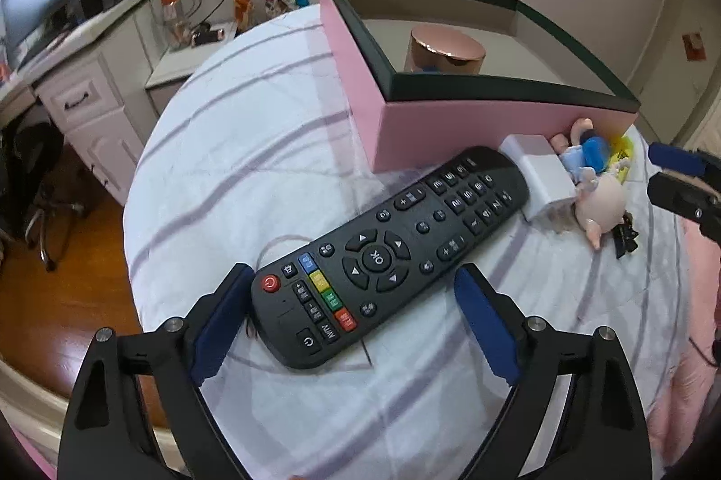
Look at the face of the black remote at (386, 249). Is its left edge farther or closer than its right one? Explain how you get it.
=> Normal (right, down, forward): (0.10, -0.38, -0.92)
Result: Closer
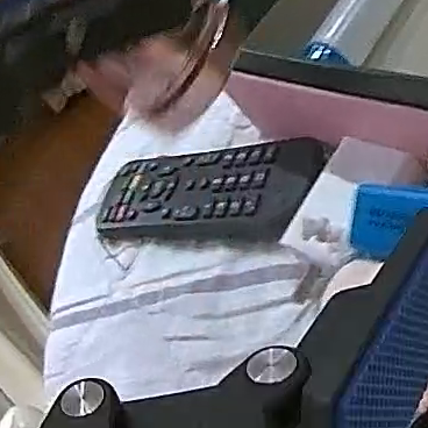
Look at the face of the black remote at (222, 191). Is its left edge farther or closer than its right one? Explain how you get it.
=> Normal (right, down, forward): (-0.63, -0.56, -0.54)
Result: Farther
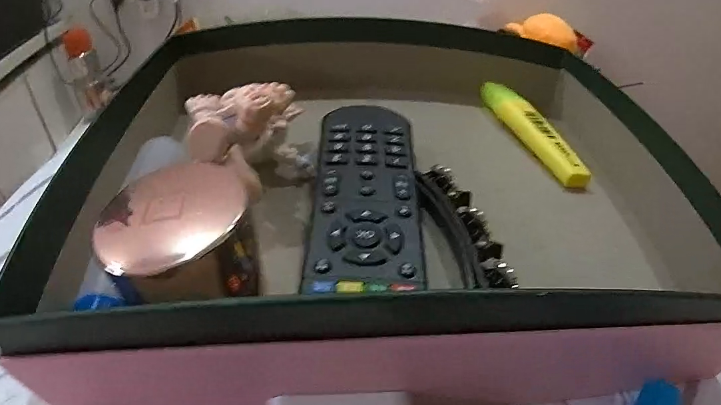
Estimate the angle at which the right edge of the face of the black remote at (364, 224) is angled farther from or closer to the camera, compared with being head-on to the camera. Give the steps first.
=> Normal (right, down, forward): (-0.01, -0.73, -0.68)
Result: 0°
